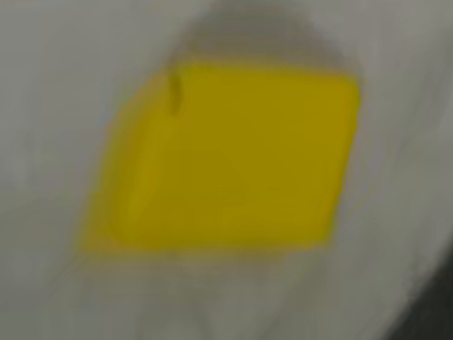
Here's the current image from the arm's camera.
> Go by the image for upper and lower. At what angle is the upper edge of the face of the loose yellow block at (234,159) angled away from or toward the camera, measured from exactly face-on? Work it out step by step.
Normal (right, down, forward): [0.25, -0.03, -0.97]
Result: 2 deg away
